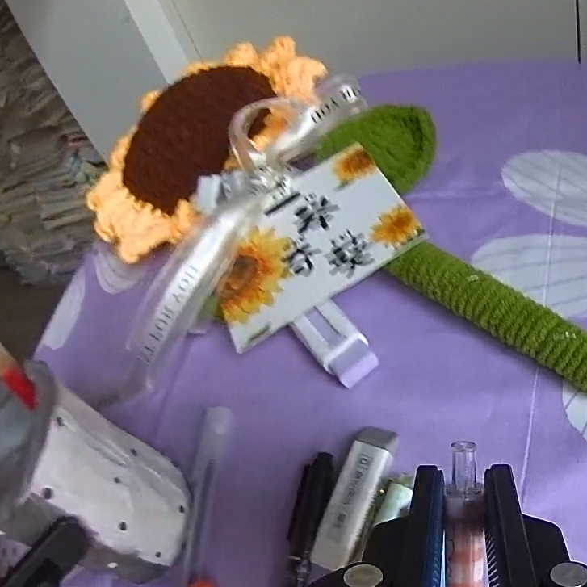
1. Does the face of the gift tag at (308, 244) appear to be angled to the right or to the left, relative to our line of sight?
left
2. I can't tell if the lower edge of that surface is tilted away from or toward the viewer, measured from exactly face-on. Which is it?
toward
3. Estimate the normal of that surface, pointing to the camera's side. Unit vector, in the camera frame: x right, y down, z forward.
(-0.43, -0.49, -0.76)
